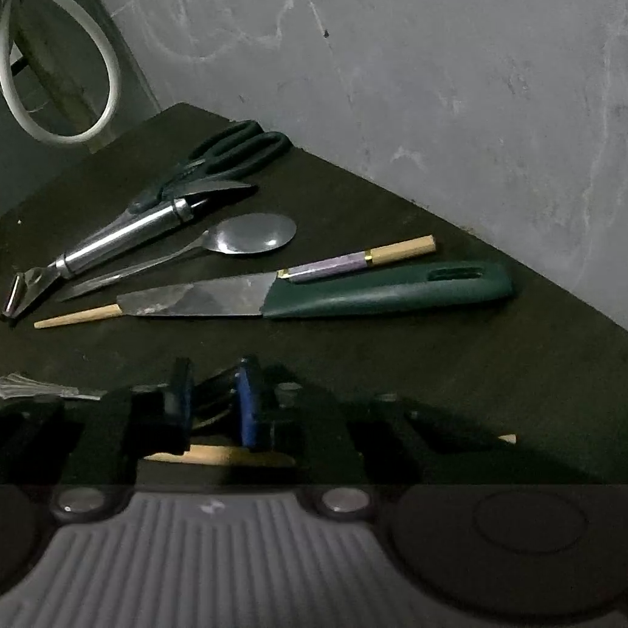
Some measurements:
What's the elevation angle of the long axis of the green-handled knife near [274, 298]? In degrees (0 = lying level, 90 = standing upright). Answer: 2°.
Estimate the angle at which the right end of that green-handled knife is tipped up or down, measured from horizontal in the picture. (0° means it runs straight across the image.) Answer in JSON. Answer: {"direction": "up", "degrees": 4}
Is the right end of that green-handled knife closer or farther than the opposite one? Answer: Closer.
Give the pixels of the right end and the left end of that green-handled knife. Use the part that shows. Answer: [512, 278] and [34, 311]
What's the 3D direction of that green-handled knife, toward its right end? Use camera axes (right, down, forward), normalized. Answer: (0.92, -0.05, -0.39)
